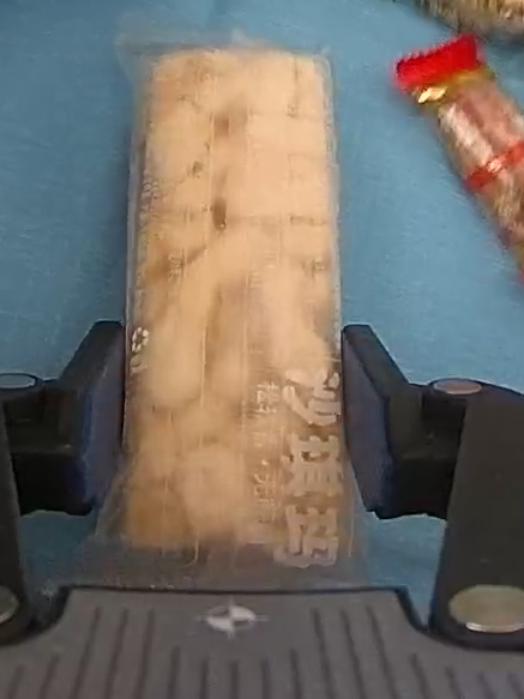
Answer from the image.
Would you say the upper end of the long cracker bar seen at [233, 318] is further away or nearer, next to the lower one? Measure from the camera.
further away
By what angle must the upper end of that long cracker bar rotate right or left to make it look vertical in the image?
turn it left by 1°
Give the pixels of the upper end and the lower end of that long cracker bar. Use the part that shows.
[237, 45] and [230, 588]
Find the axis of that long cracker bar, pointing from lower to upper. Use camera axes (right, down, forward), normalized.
x=0.00, y=-0.94, z=0.33
